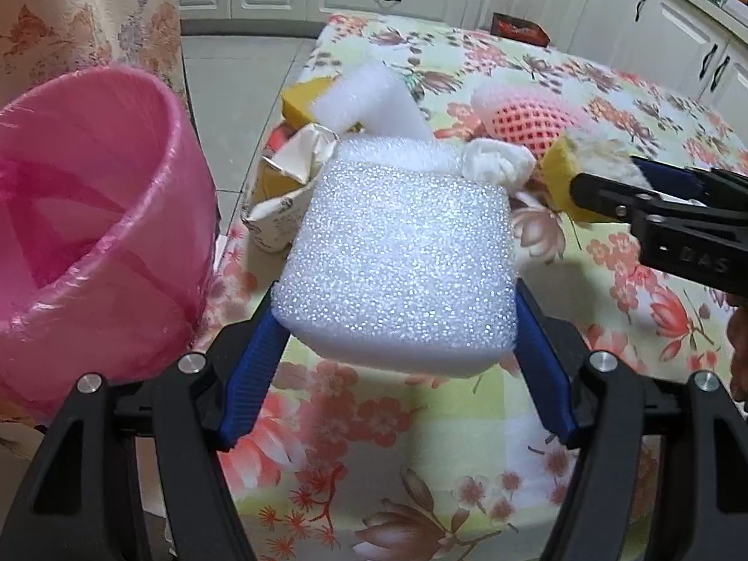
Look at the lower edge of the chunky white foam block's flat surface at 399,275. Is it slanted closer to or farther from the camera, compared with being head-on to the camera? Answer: Closer.
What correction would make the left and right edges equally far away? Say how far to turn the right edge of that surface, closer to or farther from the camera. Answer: Turn it closer to the camera by 8 degrees.
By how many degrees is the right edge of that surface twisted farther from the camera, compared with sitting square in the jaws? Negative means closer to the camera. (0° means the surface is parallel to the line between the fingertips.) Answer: 7
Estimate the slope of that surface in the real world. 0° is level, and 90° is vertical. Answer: 10 degrees.
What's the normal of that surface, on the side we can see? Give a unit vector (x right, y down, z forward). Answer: (0.08, -0.34, -0.94)
